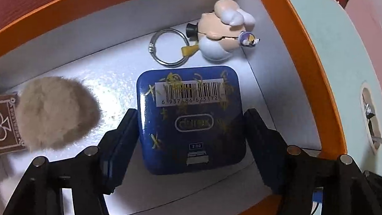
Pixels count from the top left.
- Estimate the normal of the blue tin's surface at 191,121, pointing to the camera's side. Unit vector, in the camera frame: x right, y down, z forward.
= x=0.10, y=-0.10, z=-0.99
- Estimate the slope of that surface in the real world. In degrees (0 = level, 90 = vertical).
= 3°
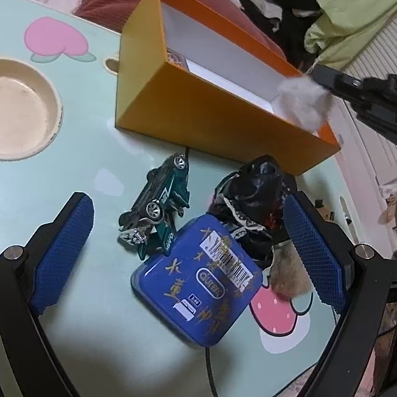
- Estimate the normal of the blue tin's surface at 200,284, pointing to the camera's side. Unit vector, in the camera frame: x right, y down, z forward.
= x=0.57, y=-0.31, z=-0.76
